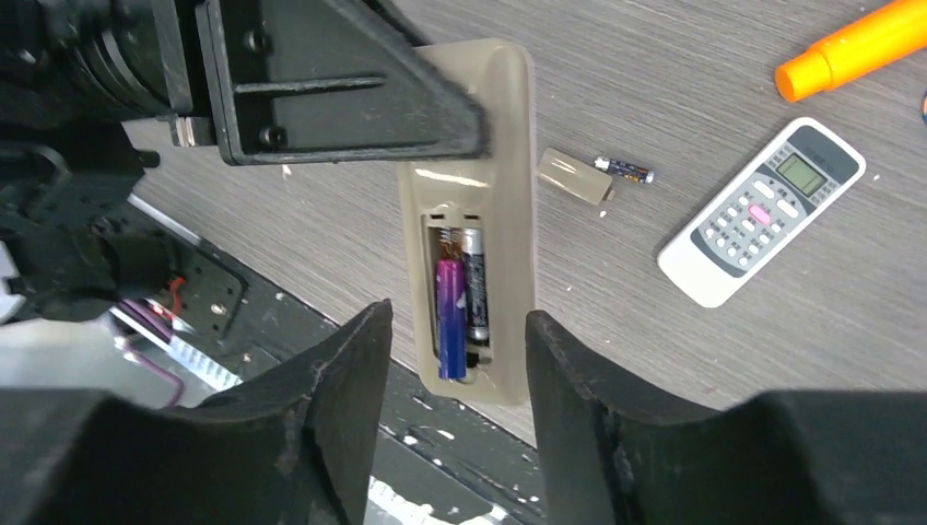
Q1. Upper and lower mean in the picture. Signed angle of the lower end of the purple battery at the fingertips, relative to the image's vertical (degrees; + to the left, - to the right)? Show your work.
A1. Ends: lower (451, 379); upper (452, 259)
Result: 0

